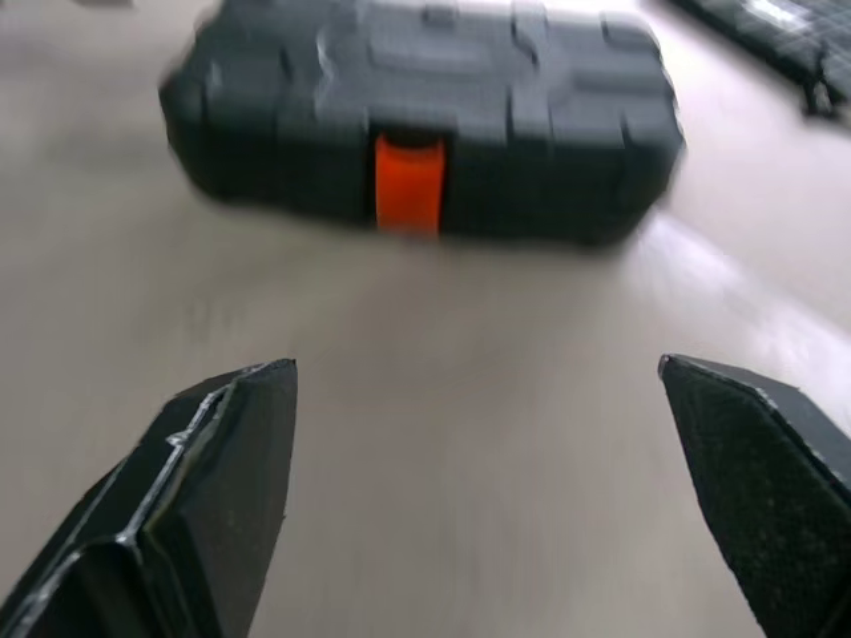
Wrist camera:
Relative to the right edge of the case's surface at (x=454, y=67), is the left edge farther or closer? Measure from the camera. Closer
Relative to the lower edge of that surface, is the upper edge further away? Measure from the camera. Yes
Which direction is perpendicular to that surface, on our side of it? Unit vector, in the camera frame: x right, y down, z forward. (0.08, -0.56, -0.82)
